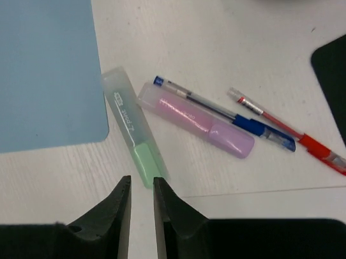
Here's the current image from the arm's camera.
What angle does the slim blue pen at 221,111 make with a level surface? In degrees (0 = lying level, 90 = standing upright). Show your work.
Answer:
Ends: right 297,147; left 154,79
Axis, left to right (right, down, forward): (0.90, 0.43, 0.08)
Up: (0.07, 0.08, -0.99)
Result: 1 deg
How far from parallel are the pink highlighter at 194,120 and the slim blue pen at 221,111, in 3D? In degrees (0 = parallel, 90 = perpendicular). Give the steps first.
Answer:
Ends: left 140,91; right 251,150
Axis, right to left (right, down, forward): (-0.88, -0.47, -0.06)
Other ends: right 297,147; left 154,79
Other axis, left to right: (0.90, 0.43, 0.08)
Result: 3 deg
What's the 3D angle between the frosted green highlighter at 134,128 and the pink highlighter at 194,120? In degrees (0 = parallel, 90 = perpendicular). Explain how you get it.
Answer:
Ends: upper 109,71; lower 159,184
Axis, lower to upper (right, down, forward): (-0.40, -0.92, -0.04)
Other ends: right 251,150; left 140,91
Other axis, left to right: (0.88, 0.47, 0.06)
Result: 38 deg
